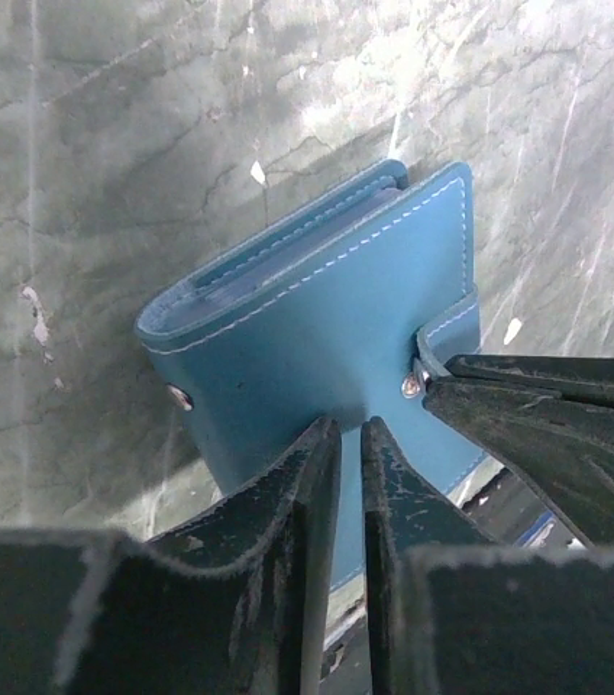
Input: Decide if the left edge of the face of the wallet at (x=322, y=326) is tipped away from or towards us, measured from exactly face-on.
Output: towards
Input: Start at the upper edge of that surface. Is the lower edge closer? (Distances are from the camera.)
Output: no
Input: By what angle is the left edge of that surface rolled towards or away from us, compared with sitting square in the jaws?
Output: towards by 39 degrees
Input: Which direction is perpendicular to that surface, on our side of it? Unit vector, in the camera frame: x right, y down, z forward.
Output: (0.56, 0.43, -0.71)
